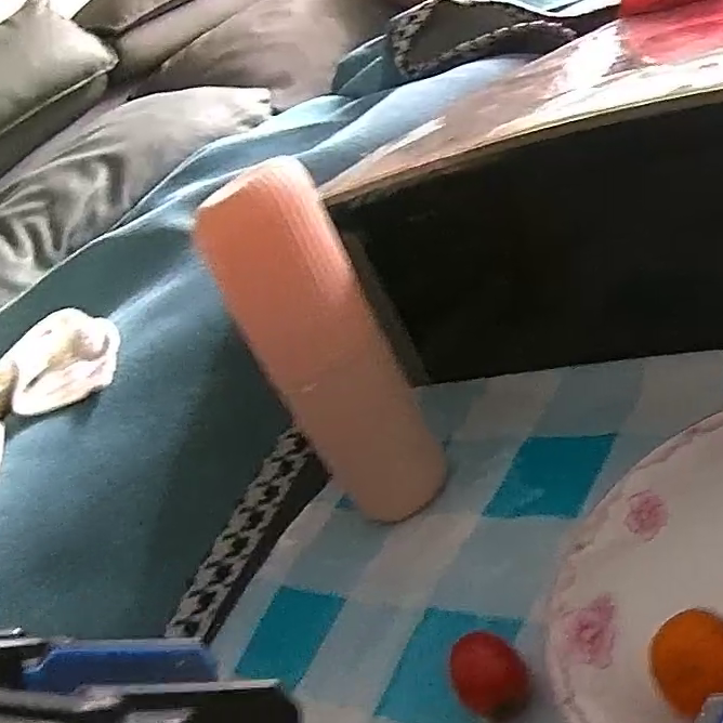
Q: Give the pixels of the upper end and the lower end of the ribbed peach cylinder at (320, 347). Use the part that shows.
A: (233, 178) and (420, 510)
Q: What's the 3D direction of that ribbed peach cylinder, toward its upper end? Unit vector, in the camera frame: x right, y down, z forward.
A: [-0.48, -0.79, -0.37]
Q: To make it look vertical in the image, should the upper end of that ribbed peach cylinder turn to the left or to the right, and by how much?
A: turn it 29 deg to the right
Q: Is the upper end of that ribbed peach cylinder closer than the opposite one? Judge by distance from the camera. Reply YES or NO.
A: YES
